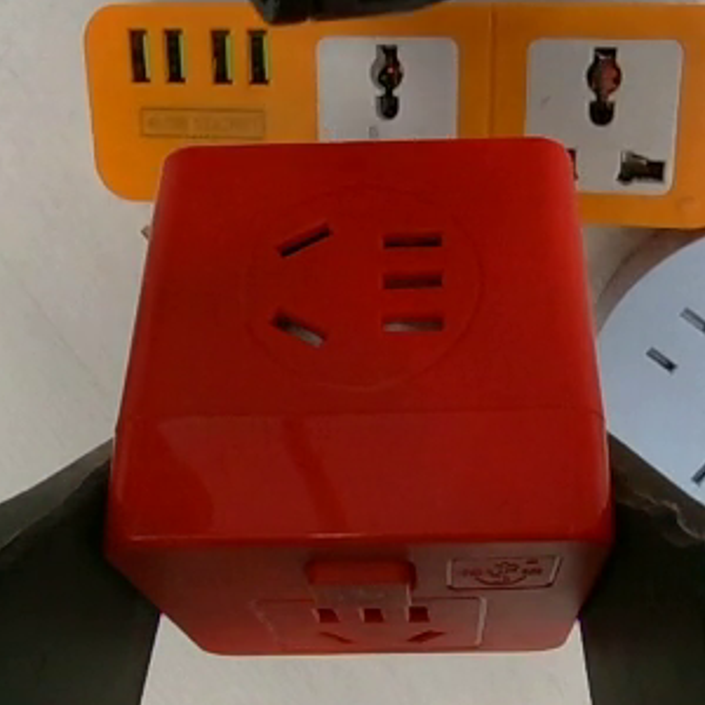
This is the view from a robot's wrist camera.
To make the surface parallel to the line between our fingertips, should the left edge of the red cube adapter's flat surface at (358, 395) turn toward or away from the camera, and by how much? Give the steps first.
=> Normal (right, down, forward): [-0.08, -0.47, -0.88]
Line between the fingertips: [1.00, 0.01, -0.07]
Result: Turn it 1 deg toward the camera.
